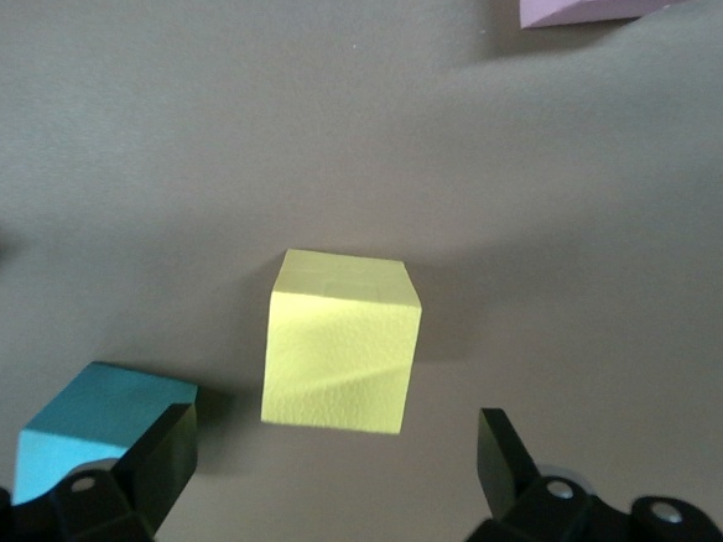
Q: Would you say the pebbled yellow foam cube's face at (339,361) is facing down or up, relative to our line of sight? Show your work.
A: Normal (right, down, forward): [0.04, 0.28, -0.96]
Result: down
